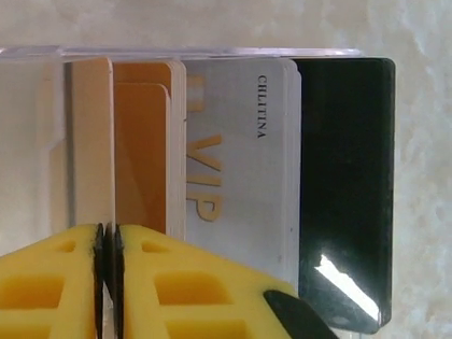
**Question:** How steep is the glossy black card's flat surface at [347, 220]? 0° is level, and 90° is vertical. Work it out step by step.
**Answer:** Normal (right, down, forward): x=0.10, y=0.21, z=-0.97
Up: x=0.67, y=0.18, z=-0.72
Result: 36°

